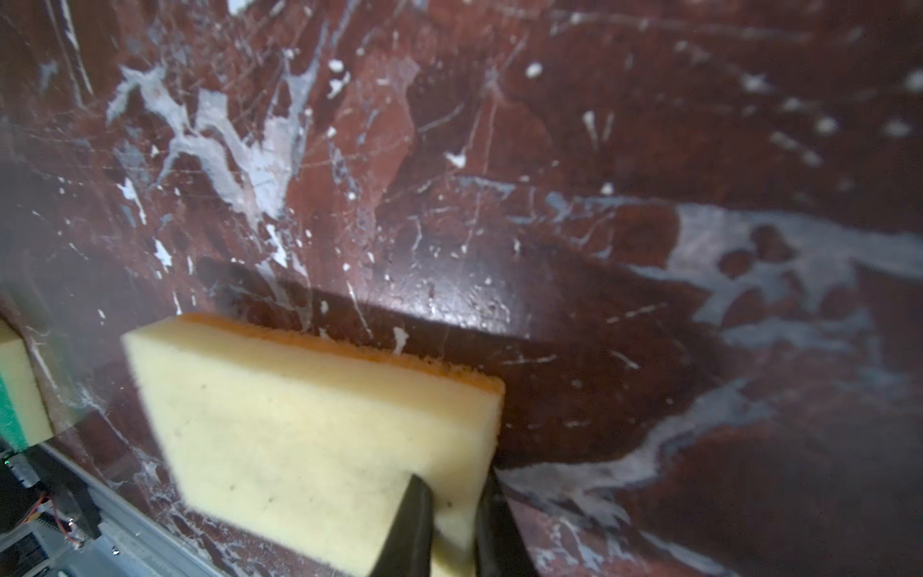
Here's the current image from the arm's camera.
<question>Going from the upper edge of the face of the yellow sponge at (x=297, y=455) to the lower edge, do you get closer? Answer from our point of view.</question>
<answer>no</answer>
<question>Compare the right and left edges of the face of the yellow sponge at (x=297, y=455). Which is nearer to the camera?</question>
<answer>right</answer>
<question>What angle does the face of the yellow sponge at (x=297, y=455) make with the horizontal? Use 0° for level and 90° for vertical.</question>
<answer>5°</answer>
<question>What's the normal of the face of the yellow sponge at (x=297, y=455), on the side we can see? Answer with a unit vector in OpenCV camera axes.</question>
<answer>x=-0.29, y=0.32, z=-0.91</answer>
